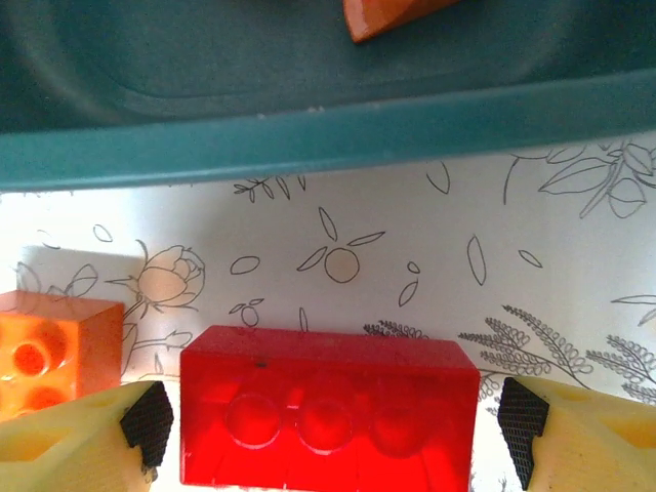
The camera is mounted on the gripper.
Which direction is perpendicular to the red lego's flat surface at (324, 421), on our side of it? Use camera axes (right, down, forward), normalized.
(-0.04, 0.11, -0.99)
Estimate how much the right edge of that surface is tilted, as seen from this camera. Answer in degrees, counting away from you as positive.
-3
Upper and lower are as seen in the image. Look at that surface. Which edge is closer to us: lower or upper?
upper
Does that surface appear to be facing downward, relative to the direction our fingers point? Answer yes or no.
no
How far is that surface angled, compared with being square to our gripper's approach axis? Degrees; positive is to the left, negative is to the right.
2
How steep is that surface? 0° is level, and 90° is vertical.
2 degrees
